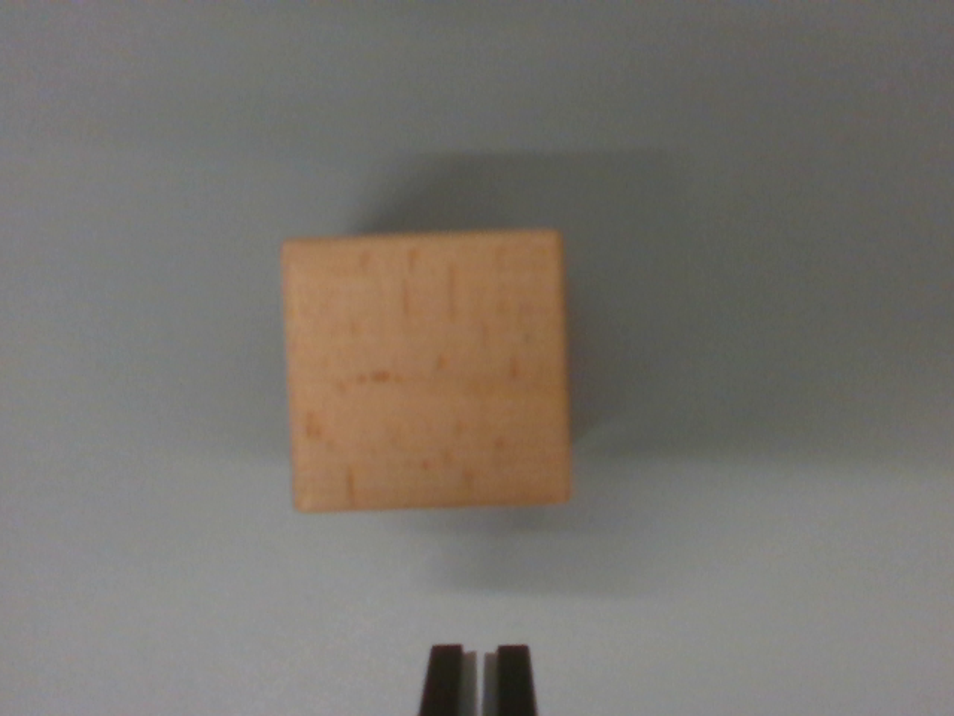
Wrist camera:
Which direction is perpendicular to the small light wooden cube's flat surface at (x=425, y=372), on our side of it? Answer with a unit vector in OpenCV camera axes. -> (0.00, 0.04, -1.00)
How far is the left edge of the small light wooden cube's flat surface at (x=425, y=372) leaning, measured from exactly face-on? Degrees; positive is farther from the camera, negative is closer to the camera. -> 4
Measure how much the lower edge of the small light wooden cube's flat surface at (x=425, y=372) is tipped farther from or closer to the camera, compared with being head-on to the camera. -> 3° farther from the camera
